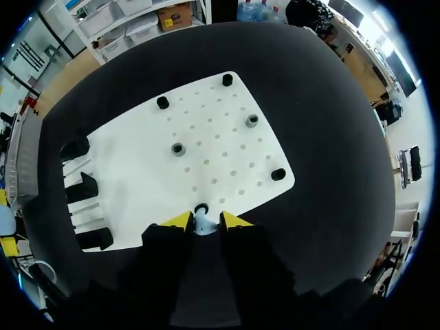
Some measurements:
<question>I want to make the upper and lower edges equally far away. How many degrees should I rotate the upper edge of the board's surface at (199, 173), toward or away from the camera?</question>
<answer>turn it toward the camera by 7 degrees</answer>
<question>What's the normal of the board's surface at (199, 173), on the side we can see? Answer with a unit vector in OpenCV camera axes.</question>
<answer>x=0.05, y=-0.17, z=-0.98</answer>
